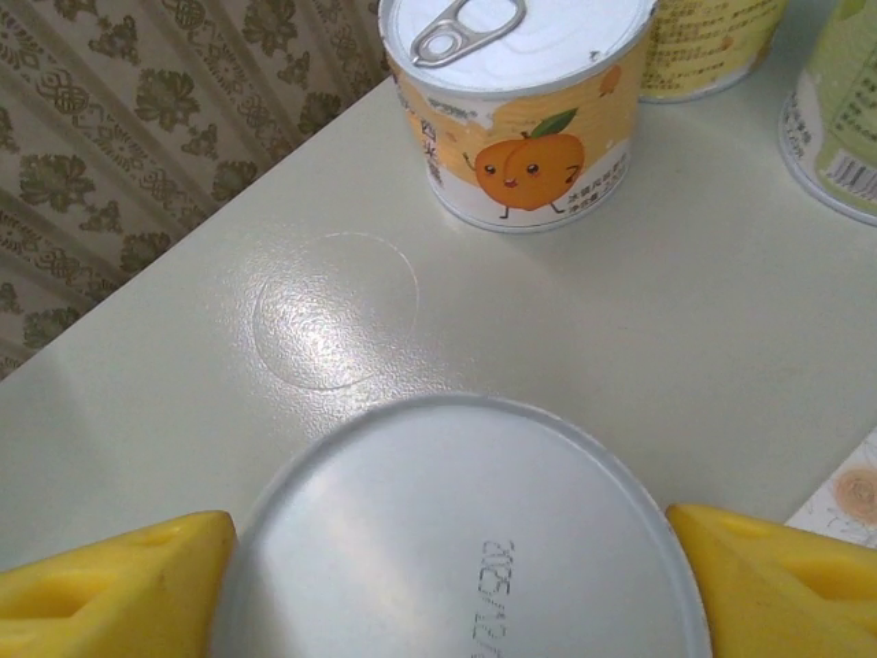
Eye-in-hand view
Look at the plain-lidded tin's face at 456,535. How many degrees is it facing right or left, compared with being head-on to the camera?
4 degrees left
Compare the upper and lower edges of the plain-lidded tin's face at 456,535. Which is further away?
upper
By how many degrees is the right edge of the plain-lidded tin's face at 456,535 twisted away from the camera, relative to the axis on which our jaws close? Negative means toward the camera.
-5
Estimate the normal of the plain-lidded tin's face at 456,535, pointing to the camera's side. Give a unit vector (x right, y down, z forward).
[-0.10, -0.57, -0.82]
